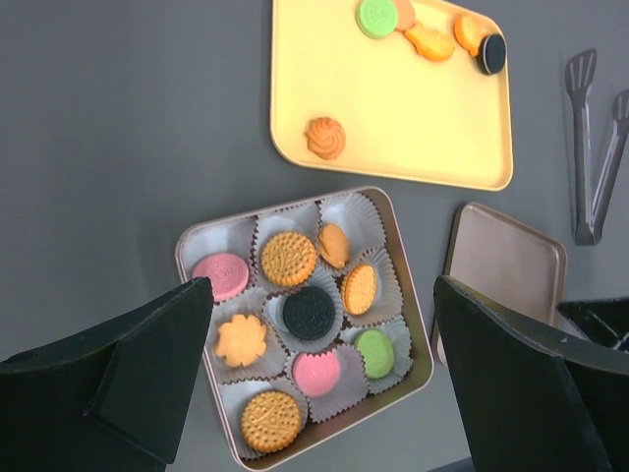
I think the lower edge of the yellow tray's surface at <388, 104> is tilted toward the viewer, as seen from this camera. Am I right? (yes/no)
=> yes
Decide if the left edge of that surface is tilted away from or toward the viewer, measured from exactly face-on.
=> toward the viewer
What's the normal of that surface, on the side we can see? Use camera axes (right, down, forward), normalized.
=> x=0.39, y=-0.09, z=-0.92
